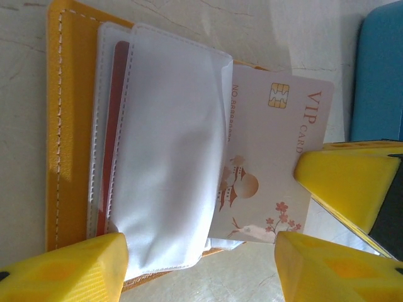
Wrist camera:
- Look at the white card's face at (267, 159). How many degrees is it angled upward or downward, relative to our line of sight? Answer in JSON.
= {"direction": "down", "degrees": 12}
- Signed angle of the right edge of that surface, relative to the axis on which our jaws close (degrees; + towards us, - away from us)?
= -3
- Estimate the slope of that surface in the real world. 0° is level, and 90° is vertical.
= 38 degrees
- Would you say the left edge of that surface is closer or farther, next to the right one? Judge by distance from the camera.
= closer
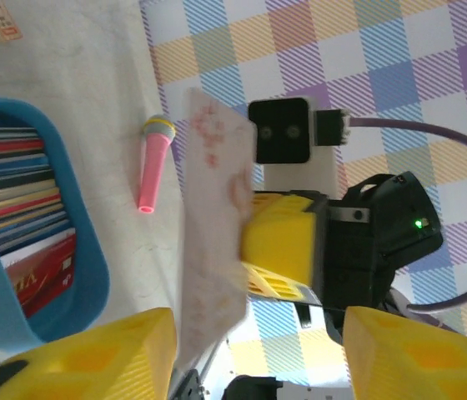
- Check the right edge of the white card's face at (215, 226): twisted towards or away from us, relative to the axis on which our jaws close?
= away
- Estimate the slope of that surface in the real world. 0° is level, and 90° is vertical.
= 20 degrees
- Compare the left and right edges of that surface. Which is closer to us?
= left
